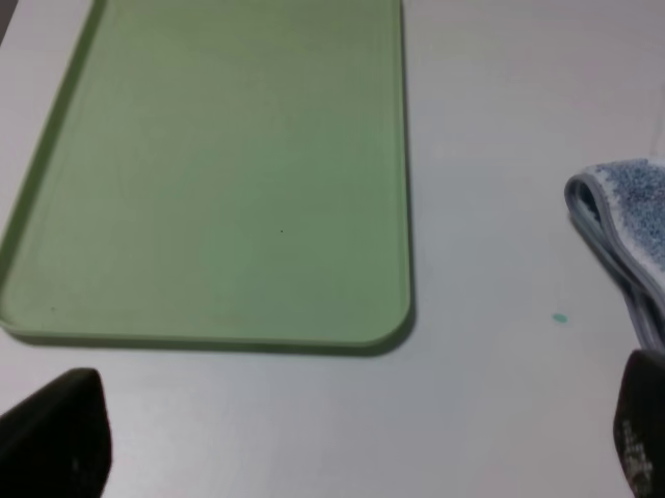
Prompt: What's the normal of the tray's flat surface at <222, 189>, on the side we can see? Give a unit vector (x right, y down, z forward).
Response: (0.03, -0.56, -0.83)

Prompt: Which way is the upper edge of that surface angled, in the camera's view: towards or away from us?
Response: away from us

